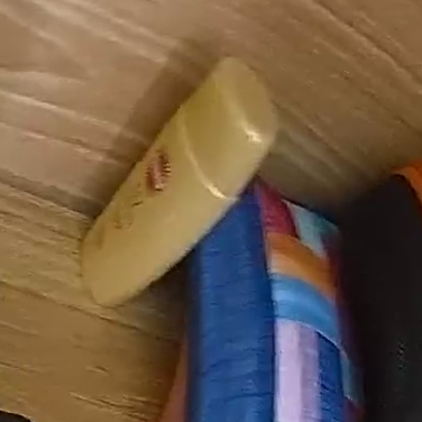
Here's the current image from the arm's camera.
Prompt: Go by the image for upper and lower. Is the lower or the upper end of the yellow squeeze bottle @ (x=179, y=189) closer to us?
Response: Upper.

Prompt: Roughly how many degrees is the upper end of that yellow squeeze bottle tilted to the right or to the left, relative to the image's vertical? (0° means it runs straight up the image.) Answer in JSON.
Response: {"direction": "right", "degrees": 39}

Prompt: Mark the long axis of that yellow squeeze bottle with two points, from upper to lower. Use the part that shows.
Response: (x=262, y=78) and (x=87, y=293)

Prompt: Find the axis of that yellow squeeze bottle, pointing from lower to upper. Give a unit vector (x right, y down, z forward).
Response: (0.59, -0.60, -0.54)

